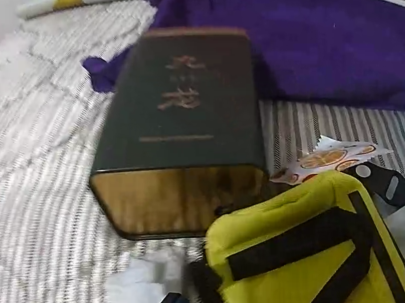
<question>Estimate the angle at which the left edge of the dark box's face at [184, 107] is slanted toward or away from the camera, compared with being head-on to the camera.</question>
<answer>away by 6 degrees</answer>
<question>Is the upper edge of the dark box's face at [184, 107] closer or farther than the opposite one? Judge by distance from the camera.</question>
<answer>farther</answer>
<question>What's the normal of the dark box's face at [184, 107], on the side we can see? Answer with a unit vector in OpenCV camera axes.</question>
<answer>(-0.04, -0.65, -0.76)</answer>
